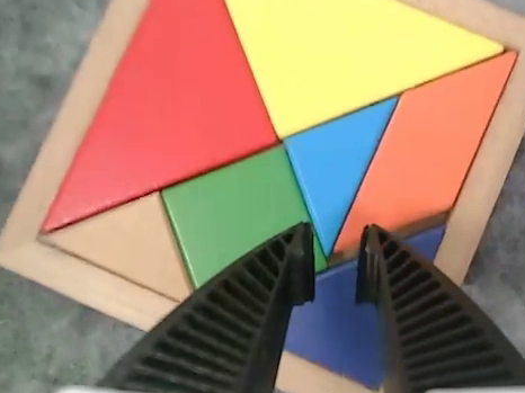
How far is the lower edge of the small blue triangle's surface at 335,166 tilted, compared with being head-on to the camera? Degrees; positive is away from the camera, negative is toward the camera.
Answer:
-4
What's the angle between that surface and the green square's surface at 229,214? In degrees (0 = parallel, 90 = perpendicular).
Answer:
2 deg
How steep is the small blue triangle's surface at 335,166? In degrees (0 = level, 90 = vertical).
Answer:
3 deg
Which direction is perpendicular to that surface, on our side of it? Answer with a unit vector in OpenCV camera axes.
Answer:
[-0.12, -0.01, -0.99]
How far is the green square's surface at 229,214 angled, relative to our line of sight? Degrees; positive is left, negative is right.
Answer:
12
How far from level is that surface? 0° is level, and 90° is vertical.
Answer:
2 deg
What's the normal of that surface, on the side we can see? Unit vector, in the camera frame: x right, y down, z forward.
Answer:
[-0.15, -0.02, -0.99]
